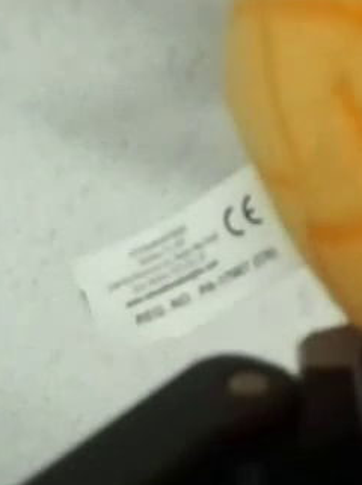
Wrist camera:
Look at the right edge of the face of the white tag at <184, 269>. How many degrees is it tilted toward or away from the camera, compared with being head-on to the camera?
8 deg toward.
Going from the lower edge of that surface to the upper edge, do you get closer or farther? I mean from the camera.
Closer.
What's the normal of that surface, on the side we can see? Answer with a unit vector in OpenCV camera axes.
x=-0.08, y=0.77, z=-0.63
